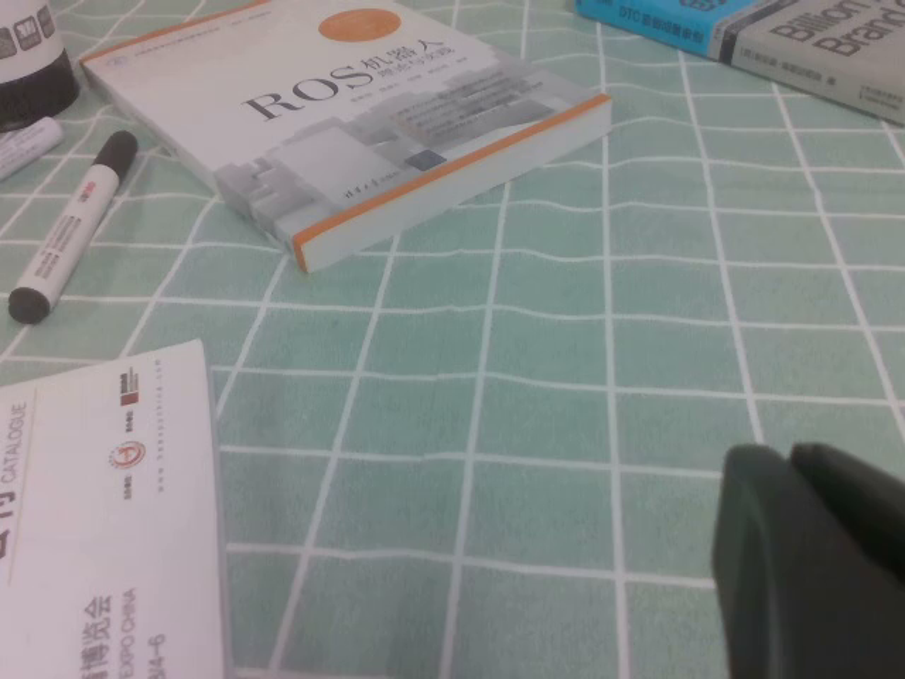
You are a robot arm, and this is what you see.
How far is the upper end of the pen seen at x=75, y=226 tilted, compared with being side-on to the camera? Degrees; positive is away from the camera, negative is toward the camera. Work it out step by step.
Ends: upper x=129, y=132; lower x=21, y=322
Axis, lower to upper (right, down, forward): [-0.01, -0.66, 0.75]
Result: 51
